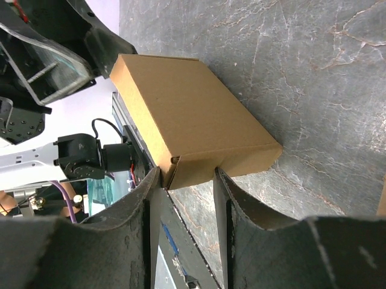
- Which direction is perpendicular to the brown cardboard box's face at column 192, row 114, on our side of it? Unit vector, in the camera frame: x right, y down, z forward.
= (0.28, -0.72, -0.63)
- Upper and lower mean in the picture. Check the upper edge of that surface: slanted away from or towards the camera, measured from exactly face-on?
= away
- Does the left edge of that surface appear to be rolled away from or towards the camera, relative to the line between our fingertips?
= towards
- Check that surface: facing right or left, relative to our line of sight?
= right
